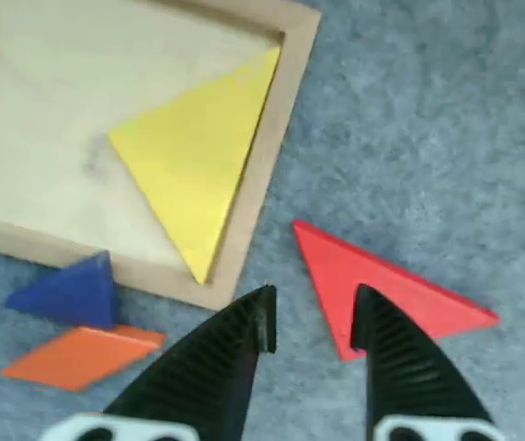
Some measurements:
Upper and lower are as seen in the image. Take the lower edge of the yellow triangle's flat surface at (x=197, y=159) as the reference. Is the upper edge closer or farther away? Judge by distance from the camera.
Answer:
Closer
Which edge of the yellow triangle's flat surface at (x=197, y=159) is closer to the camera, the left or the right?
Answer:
Right
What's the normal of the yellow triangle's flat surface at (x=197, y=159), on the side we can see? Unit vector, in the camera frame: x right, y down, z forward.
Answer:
x=-0.10, y=0.32, z=-0.94
